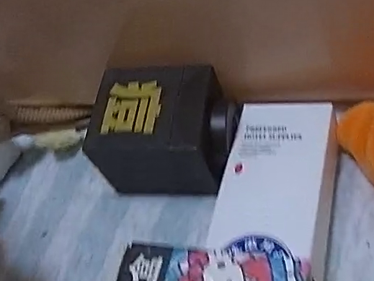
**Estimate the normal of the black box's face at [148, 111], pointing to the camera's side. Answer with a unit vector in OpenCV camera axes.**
x=-0.28, y=-0.49, z=-0.83

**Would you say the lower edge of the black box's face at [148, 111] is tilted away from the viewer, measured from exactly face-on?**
No

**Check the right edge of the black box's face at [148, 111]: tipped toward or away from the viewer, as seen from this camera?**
Toward the viewer

